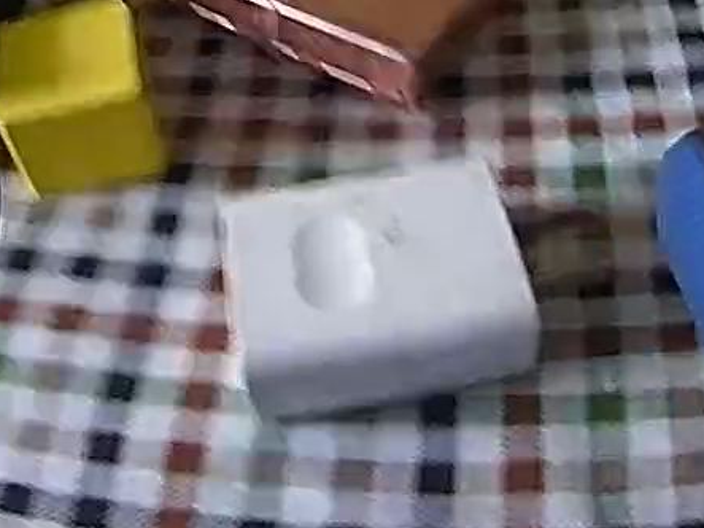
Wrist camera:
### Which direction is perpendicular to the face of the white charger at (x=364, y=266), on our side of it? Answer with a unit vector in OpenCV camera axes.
(-0.07, -0.51, -0.86)

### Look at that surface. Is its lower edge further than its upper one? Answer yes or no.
No

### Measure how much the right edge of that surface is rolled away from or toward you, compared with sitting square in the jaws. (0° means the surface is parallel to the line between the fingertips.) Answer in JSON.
{"direction": "toward", "degrees": 5}

